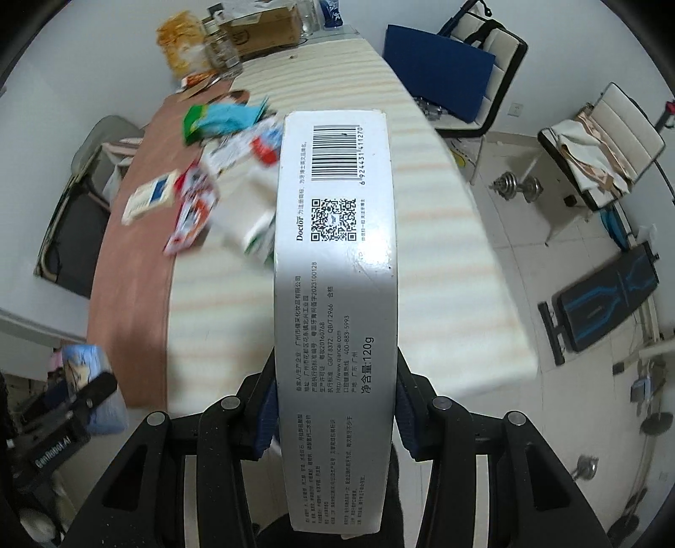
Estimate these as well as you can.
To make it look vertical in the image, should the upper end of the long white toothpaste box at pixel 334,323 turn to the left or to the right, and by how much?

0°

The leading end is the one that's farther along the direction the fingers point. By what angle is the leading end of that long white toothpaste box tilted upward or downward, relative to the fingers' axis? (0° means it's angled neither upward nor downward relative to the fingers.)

up by 73°

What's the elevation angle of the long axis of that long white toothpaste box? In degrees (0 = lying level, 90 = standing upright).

16°

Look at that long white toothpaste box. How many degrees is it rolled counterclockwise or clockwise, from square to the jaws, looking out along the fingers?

0°

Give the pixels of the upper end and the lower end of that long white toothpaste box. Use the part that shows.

334,109 and 335,535

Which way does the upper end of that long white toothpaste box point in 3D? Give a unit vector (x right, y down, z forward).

[0.00, -1.00, 0.10]

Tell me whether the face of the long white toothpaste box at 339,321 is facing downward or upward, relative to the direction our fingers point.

up

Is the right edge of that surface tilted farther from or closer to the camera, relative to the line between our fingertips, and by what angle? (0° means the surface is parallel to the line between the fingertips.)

closer by 1°

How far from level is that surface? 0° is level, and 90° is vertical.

17°

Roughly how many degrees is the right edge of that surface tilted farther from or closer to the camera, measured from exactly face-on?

0°

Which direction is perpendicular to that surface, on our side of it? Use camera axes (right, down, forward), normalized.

[-0.01, -0.10, -1.00]

